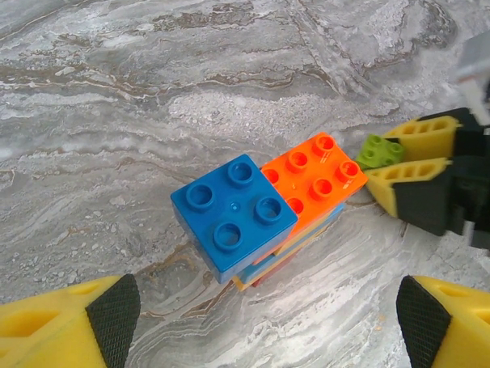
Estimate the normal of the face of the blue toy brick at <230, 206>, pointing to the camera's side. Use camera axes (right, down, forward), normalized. x=0.11, y=-0.45, z=-0.89
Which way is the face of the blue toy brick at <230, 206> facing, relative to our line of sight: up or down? up
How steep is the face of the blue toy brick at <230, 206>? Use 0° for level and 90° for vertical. 2°
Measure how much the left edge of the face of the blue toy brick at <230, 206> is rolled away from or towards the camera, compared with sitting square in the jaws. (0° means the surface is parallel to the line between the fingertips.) 10° towards
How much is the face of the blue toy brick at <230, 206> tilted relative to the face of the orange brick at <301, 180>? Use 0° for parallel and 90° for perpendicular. 1°
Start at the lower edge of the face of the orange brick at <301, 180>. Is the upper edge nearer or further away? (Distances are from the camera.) further away
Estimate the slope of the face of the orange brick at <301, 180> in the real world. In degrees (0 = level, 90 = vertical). 3°
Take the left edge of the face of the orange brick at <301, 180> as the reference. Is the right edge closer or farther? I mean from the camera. farther
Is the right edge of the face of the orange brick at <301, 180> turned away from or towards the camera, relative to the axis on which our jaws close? away
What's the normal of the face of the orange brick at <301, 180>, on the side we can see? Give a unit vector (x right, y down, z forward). x=0.13, y=-0.44, z=-0.89
